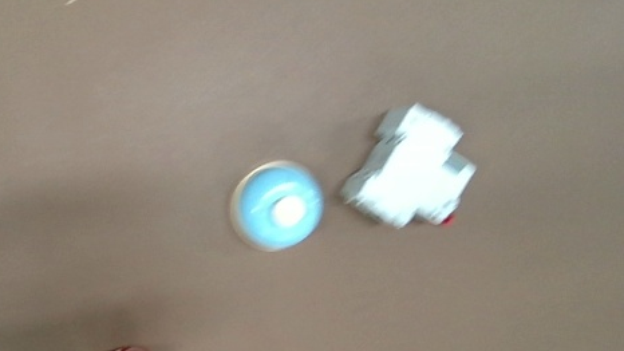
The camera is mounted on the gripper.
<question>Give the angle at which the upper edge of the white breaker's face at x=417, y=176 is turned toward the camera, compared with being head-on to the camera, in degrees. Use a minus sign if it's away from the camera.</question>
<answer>4</answer>
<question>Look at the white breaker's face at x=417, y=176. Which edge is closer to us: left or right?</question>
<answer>the left edge</answer>
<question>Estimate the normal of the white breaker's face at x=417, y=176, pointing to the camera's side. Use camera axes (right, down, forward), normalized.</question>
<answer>(0.31, 0.05, -0.95)</answer>
